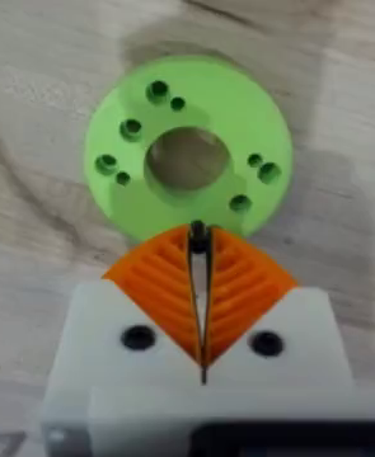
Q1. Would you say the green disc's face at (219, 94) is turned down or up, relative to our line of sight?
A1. down

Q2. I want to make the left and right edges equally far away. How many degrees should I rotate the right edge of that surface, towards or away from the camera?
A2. turn it 4° towards the camera

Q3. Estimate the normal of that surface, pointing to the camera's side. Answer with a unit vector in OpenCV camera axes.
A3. x=0.00, y=0.49, z=-0.87

